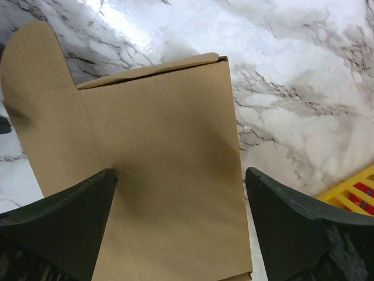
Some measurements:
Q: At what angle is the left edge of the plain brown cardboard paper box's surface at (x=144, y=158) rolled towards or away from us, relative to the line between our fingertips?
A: towards by 3 degrees
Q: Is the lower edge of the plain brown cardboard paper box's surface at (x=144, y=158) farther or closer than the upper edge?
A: farther
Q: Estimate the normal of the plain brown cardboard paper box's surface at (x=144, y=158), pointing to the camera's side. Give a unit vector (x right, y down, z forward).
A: [0.04, 0.26, -0.96]
